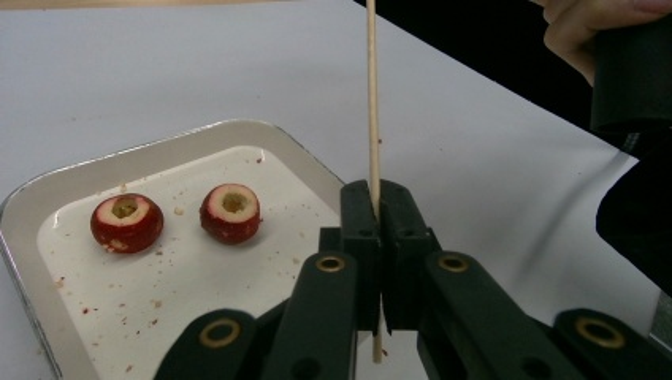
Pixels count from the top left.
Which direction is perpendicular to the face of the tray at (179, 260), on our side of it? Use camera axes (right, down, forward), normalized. x=0.22, y=-0.70, z=-0.68
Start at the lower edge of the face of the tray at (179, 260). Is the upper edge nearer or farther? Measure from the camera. farther
